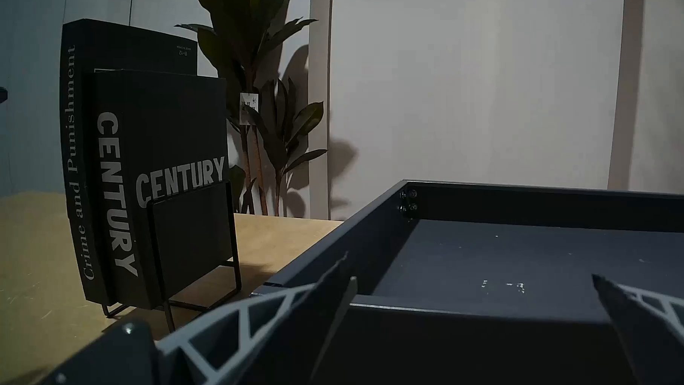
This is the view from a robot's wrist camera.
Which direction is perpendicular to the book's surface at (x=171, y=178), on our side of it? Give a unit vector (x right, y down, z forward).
[0.95, 0.06, -0.31]
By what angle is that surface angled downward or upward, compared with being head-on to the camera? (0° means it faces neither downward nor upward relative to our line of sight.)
downward by 5°
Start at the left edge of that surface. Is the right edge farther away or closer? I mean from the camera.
farther away
